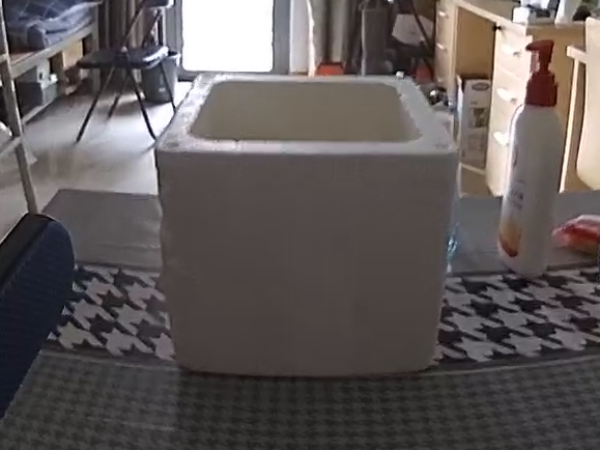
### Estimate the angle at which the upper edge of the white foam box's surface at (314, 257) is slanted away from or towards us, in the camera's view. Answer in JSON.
{"direction": "towards", "degrees": 30}

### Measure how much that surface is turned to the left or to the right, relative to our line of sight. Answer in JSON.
{"direction": "right", "degrees": 2}

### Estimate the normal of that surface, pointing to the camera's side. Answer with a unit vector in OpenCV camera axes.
(0.01, 0.46, -0.89)

